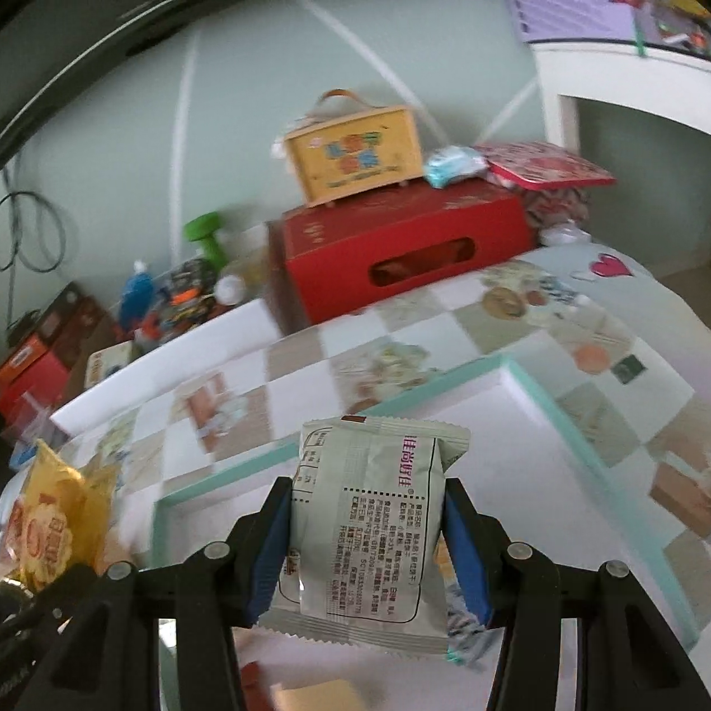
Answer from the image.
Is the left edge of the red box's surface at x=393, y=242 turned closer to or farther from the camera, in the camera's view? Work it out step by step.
Normal (right, down, forward): (0.11, 0.29, -0.95)
Result: closer to the camera
